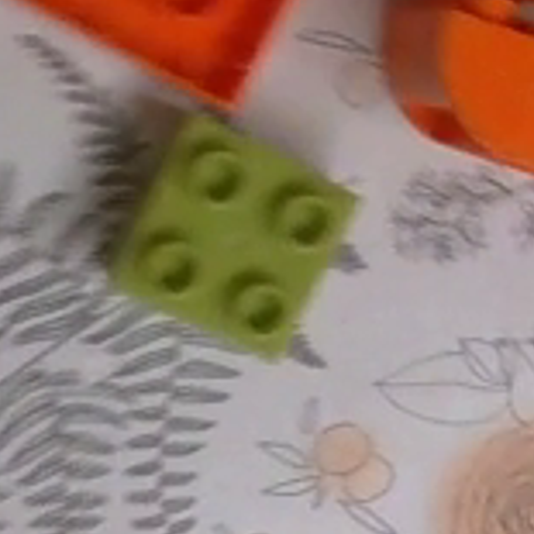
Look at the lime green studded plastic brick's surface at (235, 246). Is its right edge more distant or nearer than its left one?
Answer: More distant
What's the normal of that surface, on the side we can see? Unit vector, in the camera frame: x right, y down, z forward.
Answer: [0.19, 0.14, -0.97]
